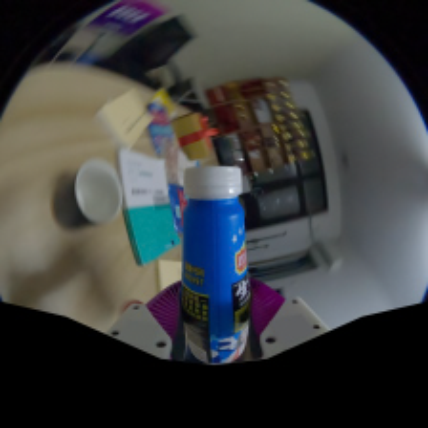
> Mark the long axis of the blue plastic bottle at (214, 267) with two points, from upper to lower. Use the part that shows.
(208, 167) and (219, 362)
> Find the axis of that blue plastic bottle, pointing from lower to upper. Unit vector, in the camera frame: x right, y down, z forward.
x=-0.05, y=-1.00, z=-0.05
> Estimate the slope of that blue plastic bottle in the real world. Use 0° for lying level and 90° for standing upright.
9 degrees
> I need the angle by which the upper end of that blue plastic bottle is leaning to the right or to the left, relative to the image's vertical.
3 degrees to the left
